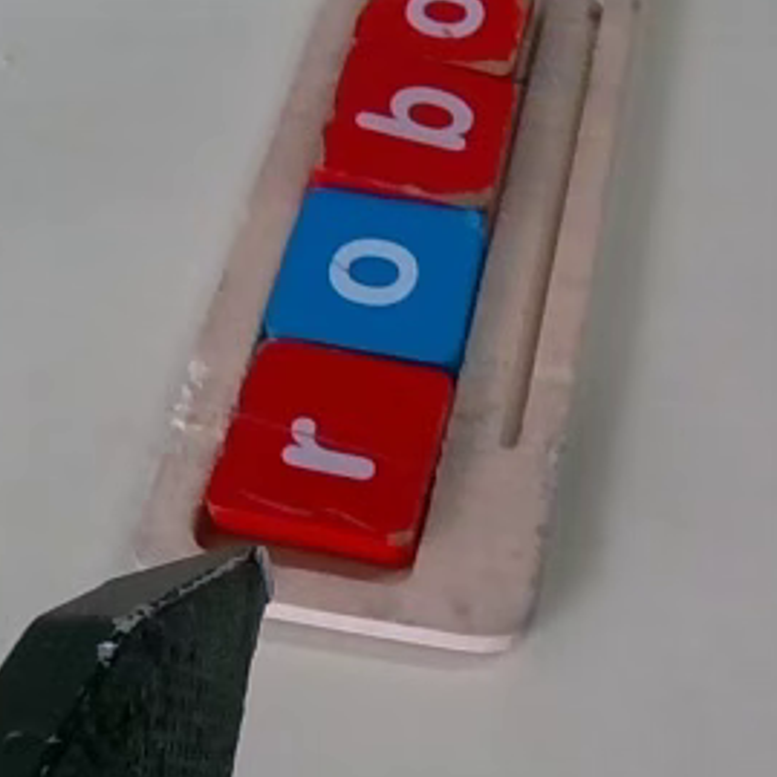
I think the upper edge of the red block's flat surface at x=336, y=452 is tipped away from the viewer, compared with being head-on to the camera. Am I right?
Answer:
yes
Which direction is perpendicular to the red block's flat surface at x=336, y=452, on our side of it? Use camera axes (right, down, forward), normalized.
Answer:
[0.01, -0.53, -0.85]
